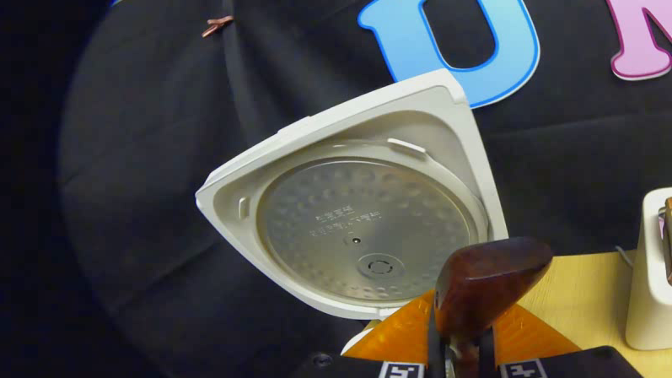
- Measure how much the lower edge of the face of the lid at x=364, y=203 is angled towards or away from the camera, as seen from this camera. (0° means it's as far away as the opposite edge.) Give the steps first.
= Normal (right, down, forward): [-0.21, 0.55, -0.81]
Result: away by 37°
